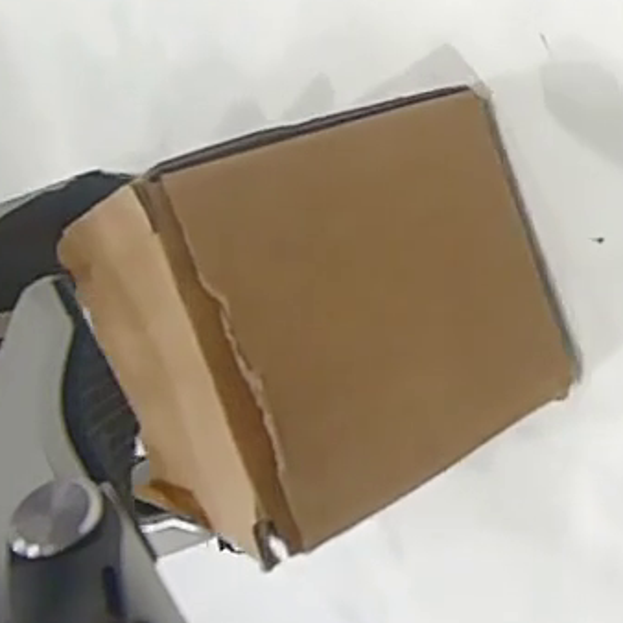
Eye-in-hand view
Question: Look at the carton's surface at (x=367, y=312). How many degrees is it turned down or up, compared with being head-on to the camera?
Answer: 5° down

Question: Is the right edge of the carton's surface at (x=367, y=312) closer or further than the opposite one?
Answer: further

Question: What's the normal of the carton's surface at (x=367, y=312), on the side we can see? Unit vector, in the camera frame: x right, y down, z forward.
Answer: [0.40, 0.07, -0.91]

